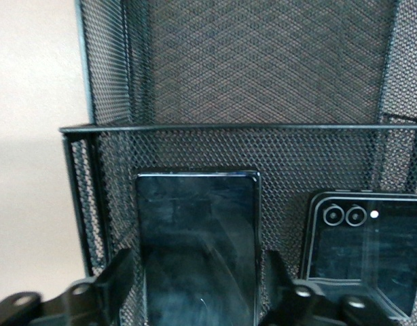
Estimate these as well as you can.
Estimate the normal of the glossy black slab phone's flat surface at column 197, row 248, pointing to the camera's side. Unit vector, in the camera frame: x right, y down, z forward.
x=-0.04, y=0.20, z=-0.98

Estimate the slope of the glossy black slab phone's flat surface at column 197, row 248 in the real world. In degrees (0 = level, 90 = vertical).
3°

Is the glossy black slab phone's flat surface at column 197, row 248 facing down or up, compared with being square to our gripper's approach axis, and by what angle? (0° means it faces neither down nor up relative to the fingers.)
down by 5°

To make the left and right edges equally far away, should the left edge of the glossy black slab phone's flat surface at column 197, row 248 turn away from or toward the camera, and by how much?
turn it toward the camera by 5°

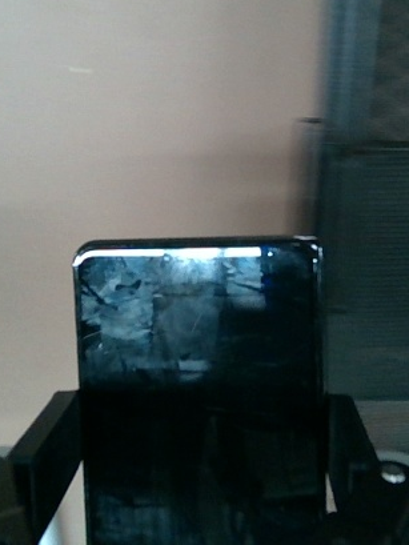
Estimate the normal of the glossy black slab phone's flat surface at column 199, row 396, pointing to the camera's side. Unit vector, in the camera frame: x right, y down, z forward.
x=-0.13, y=0.12, z=-0.98

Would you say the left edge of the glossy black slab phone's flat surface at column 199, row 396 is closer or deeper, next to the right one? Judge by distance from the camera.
deeper

